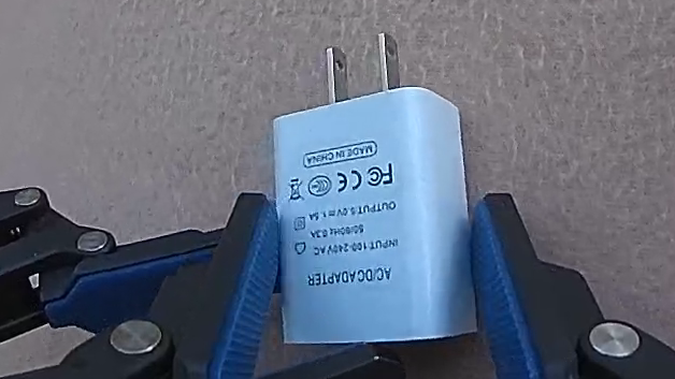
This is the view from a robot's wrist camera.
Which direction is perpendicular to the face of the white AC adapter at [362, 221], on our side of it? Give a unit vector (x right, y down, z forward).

(-0.52, -0.14, -0.84)

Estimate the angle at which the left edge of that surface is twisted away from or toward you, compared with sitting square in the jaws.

away from me by 29°

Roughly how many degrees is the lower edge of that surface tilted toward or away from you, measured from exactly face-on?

toward me by 7°

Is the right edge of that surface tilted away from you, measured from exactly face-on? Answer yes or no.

no

